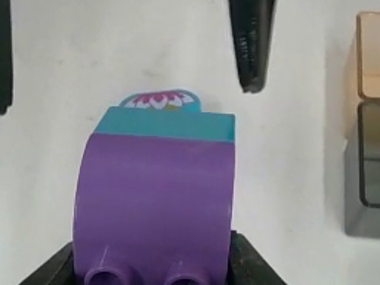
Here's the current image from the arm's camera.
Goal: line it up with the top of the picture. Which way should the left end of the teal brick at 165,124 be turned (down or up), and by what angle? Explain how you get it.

Ends: left 95,118; right 235,129
Result: turn it 4 degrees down

